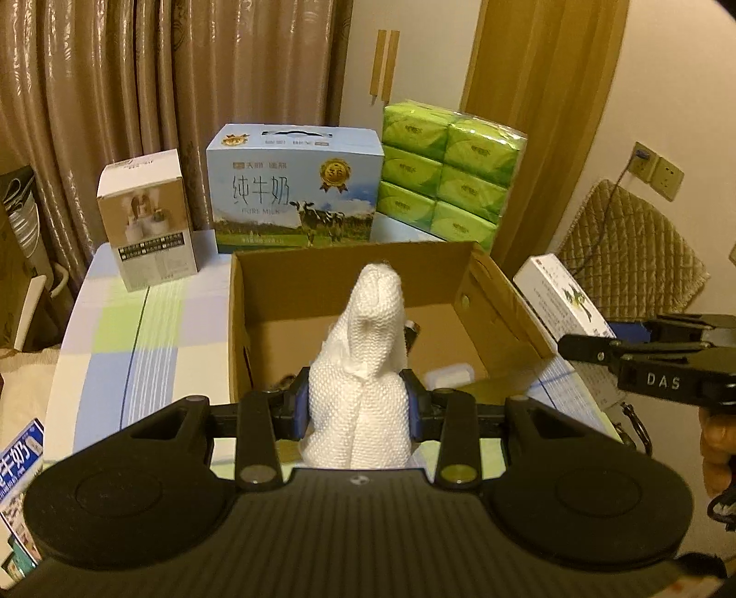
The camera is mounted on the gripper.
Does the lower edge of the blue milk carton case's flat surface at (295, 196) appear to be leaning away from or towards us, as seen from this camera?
Away
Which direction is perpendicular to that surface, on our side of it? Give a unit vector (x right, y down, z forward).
[0.11, 0.70, -0.71]
